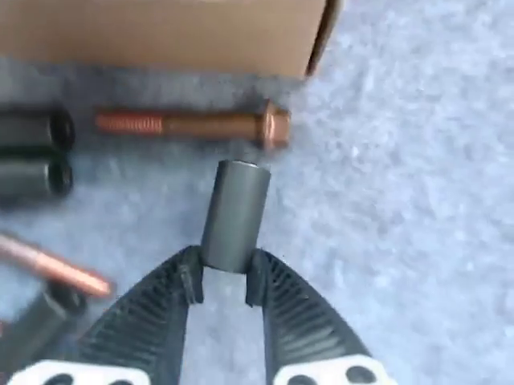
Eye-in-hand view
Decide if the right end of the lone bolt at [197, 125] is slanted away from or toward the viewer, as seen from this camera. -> toward the viewer
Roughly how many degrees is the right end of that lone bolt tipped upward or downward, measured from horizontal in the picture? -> 3 degrees downward
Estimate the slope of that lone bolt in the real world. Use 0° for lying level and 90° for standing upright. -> 0 degrees
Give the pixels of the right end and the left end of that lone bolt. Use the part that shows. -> [289, 130] and [95, 119]
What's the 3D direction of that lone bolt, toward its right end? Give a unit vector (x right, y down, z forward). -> [0.99, 0.07, -0.11]
